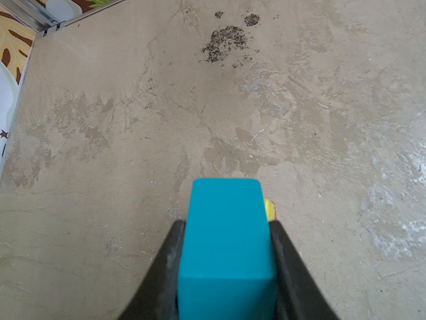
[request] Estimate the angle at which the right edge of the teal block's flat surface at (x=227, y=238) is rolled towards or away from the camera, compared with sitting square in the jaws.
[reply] 2° away
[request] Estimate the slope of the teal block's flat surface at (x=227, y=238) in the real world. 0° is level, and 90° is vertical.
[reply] 44°
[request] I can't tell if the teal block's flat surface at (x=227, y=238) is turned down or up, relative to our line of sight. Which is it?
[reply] Up
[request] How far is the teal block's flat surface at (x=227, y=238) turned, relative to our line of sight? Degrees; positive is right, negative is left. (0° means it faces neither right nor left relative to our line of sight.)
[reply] 2
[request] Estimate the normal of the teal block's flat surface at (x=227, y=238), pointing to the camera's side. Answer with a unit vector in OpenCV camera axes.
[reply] (0.00, -0.81, -0.59)
